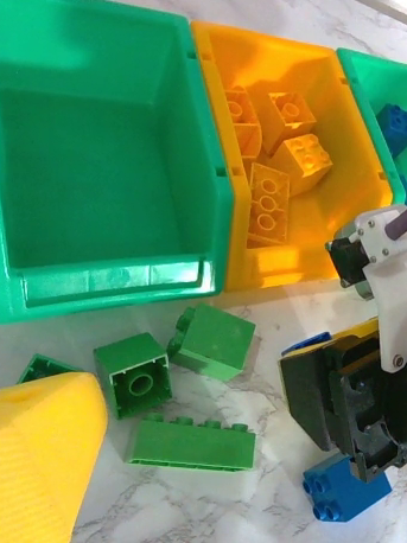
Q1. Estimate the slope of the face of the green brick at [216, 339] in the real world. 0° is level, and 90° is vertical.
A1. 1°

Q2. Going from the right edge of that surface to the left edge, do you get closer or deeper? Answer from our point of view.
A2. Closer

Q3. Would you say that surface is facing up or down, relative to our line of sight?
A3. Up

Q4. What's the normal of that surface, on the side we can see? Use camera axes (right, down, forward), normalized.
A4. (0.27, -0.40, -0.88)

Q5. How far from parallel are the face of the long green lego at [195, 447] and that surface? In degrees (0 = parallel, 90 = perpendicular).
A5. 1°

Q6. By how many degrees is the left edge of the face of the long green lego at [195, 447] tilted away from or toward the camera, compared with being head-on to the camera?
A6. 14° toward

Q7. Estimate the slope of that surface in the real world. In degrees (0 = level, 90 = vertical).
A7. 1°

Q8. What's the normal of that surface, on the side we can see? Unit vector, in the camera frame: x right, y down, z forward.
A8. (0.26, -0.38, -0.89)

